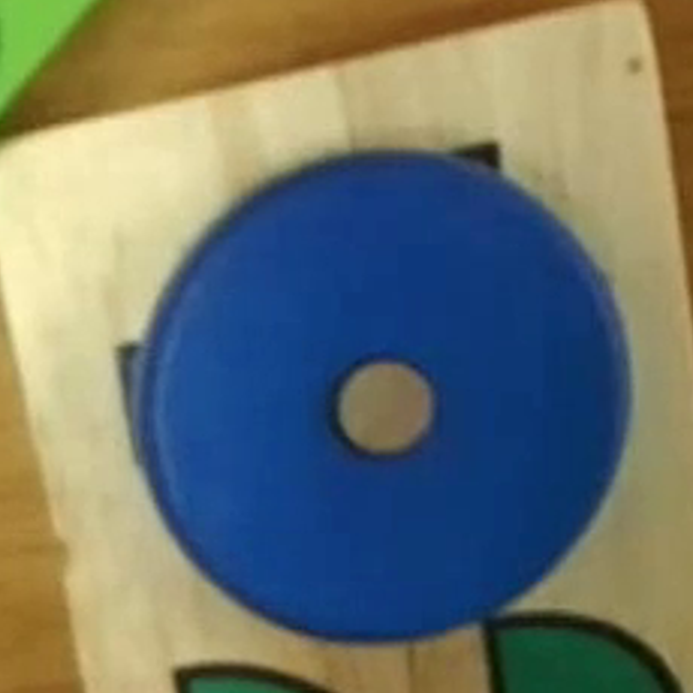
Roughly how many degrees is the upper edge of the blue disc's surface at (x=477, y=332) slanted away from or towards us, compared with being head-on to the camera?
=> 3 deg towards.
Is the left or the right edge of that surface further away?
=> Right.
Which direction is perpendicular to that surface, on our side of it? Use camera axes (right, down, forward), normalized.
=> [0.11, 0.05, -0.99]
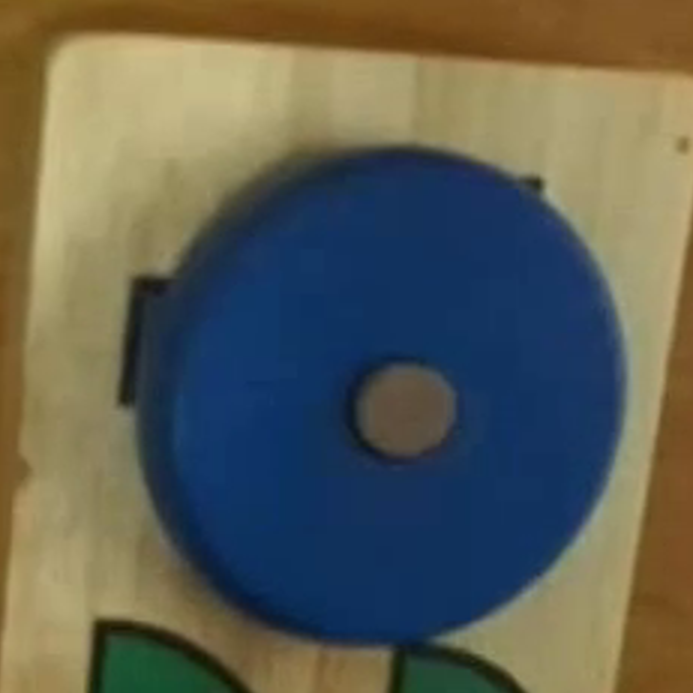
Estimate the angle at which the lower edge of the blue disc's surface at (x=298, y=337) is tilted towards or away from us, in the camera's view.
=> 7 deg away.
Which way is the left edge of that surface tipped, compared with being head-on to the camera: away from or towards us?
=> Towards.
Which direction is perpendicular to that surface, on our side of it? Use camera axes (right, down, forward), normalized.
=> [0.27, 0.12, -0.96]
